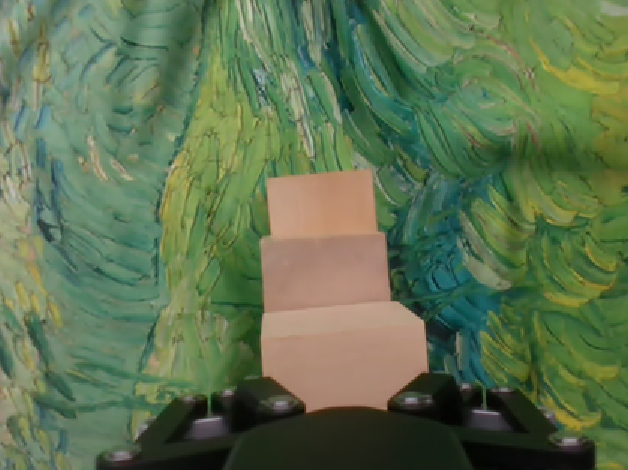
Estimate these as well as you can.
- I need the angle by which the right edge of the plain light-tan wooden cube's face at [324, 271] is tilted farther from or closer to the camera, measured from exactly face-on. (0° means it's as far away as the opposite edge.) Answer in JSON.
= {"direction": "none", "degrees": 0}
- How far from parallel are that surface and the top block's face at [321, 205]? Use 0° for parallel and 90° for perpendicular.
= 5°
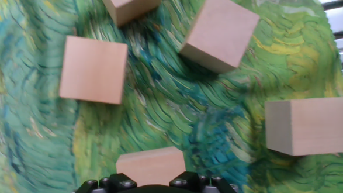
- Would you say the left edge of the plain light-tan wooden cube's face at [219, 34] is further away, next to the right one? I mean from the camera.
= No
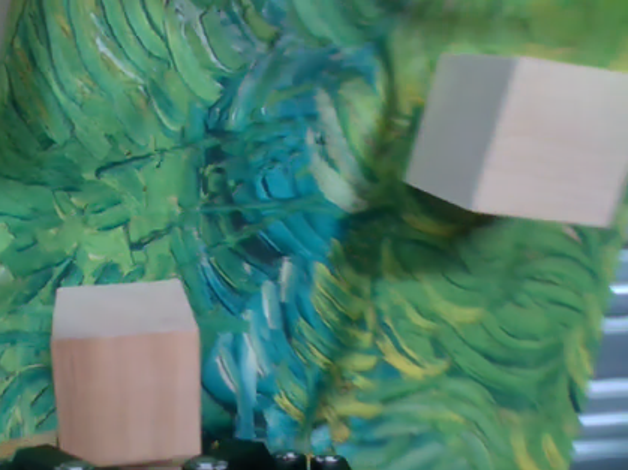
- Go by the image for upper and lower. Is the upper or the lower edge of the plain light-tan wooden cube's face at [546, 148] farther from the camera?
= The lower edge
